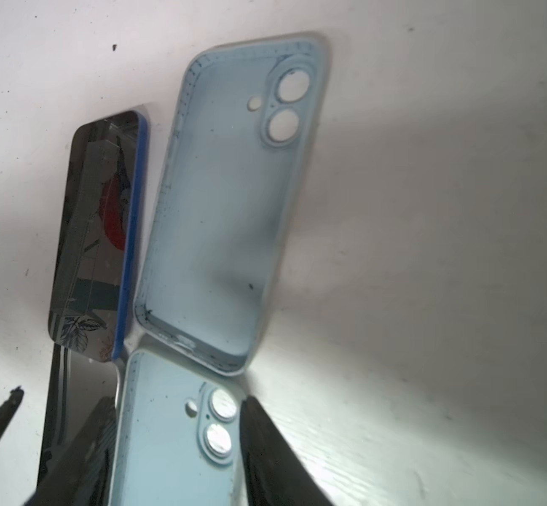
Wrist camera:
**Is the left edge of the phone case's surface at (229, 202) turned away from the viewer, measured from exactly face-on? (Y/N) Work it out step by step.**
Normal (right, down, forward): x=-0.24, y=-0.04, z=-0.97
Result: Y

